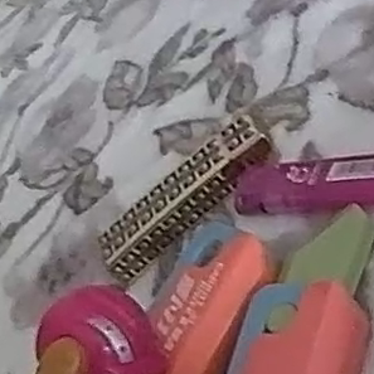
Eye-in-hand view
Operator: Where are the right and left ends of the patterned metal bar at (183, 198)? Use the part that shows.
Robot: (264, 131) and (105, 268)
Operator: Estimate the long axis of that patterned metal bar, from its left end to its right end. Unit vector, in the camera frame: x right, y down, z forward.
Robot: x=0.76, y=-0.61, z=-0.22
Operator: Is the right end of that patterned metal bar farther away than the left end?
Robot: no
